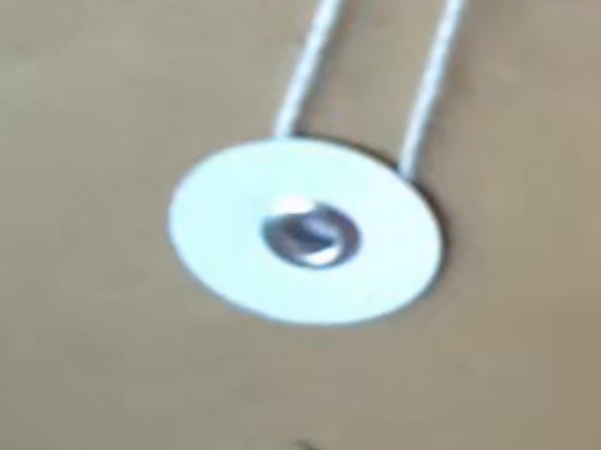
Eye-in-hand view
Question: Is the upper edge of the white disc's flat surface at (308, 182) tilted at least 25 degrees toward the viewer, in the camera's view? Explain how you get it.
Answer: Normal (right, down, forward): (-0.29, 0.68, -0.68)
Result: yes

